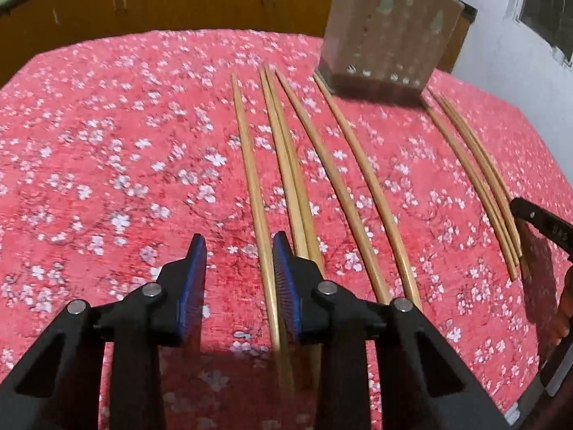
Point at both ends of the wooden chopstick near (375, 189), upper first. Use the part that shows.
(314, 74) and (417, 312)

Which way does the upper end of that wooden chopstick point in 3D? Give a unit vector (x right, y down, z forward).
[-0.18, -0.86, 0.48]

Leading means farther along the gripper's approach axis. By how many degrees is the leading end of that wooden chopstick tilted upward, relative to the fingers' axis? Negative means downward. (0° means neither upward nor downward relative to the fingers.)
36

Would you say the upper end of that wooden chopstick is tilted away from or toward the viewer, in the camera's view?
away

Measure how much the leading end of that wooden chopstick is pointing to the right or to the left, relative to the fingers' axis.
6° left

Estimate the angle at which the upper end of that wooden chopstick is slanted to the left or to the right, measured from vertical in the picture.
23° left

